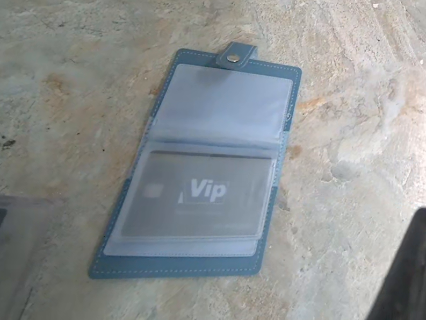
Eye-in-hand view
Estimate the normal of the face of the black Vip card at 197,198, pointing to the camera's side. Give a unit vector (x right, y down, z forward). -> x=-0.12, y=-0.14, z=-0.98
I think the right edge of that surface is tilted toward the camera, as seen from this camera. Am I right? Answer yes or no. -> yes
